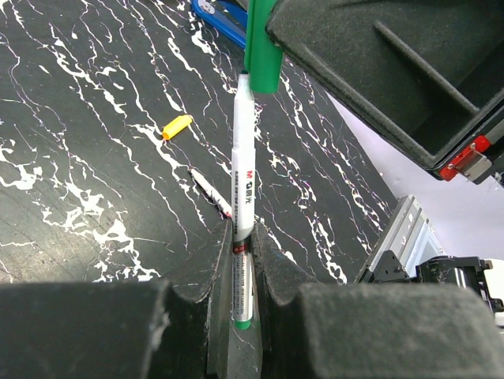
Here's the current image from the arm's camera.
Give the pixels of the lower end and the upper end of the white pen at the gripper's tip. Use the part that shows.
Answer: (241, 328) and (244, 72)
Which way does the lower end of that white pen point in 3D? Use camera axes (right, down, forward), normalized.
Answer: x=-0.02, y=0.91, z=0.40
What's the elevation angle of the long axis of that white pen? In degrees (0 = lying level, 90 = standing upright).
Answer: 39°
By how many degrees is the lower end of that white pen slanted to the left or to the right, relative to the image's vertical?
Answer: 1° to the left
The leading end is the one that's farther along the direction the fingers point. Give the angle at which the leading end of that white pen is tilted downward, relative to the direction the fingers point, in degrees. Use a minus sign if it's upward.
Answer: -64
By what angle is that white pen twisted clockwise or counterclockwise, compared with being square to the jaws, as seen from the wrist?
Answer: 1° clockwise
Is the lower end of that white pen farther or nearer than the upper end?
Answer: Farther
